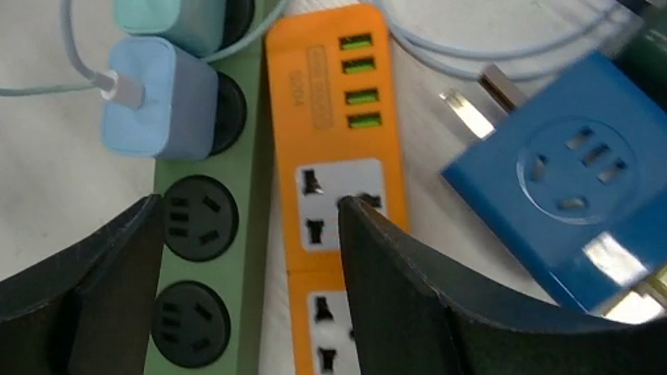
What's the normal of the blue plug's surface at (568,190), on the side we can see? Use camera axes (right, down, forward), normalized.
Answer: [-0.17, 0.02, -0.99]
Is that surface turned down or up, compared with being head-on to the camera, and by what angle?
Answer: down by 1°
